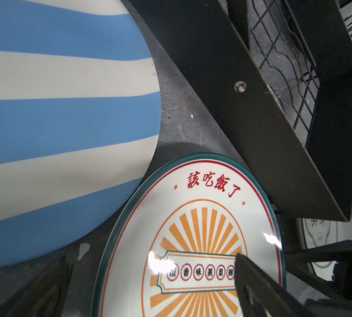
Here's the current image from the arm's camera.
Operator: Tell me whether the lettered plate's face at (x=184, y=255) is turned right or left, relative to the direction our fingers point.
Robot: Right
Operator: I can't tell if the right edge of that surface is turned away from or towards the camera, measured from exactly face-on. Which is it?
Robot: Away
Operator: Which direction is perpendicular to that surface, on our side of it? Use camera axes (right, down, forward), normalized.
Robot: x=0.60, y=-0.12, z=-0.79
